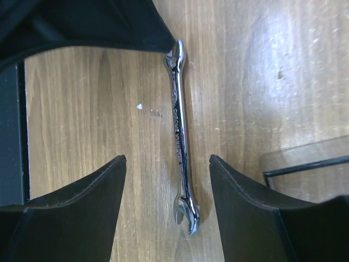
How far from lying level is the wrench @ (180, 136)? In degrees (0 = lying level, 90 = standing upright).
1 deg.

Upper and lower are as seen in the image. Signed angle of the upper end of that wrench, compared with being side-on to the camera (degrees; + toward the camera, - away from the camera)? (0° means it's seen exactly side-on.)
4

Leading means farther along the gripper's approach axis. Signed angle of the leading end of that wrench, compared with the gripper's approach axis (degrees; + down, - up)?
-42

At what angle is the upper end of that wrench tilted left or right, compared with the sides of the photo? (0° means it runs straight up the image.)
4 deg left.

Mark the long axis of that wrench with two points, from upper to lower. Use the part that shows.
(173, 40) and (187, 235)

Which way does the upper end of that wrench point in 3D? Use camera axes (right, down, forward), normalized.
(-0.07, -1.00, -0.03)

